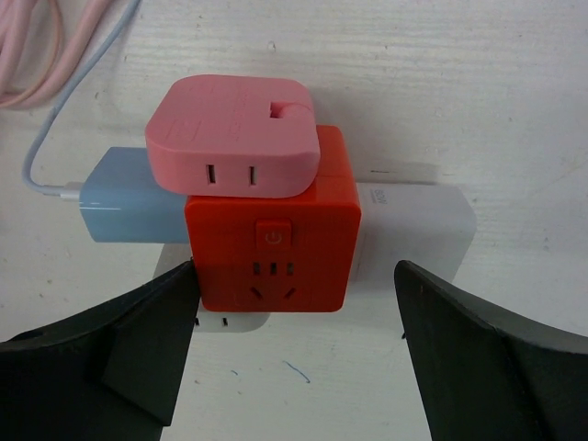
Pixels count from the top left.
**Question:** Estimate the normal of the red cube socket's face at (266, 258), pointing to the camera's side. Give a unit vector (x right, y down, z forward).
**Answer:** (0.00, 0.62, -0.79)

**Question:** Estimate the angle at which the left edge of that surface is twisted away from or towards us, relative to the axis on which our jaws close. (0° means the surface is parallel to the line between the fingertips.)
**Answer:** towards by 1°

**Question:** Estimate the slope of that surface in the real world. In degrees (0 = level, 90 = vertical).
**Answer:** 20°

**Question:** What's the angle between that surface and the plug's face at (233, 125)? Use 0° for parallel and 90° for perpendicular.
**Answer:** 85°

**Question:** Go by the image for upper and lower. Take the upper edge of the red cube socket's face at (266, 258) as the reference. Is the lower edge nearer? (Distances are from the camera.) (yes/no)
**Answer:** no

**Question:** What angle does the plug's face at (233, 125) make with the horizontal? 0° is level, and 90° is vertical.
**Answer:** 68°

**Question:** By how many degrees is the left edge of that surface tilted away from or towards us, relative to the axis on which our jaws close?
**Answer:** towards by 4°

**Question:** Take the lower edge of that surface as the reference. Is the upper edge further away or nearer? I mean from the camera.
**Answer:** further away

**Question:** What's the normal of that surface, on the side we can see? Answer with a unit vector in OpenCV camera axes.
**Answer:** (0.05, -0.74, -0.68)

